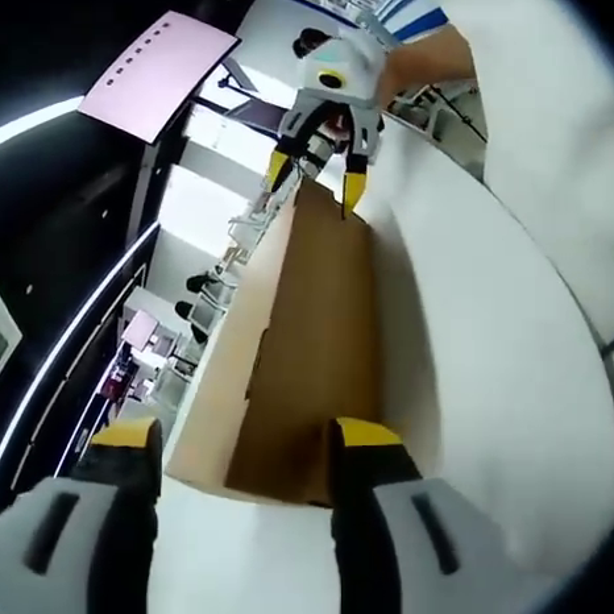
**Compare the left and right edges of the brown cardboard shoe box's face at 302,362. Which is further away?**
Right.

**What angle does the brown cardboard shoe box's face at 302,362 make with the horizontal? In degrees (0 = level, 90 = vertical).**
85°.

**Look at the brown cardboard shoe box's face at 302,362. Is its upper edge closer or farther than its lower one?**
Farther.

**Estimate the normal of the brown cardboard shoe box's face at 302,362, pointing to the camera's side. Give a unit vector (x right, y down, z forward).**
x=0.63, y=-0.47, z=-0.62

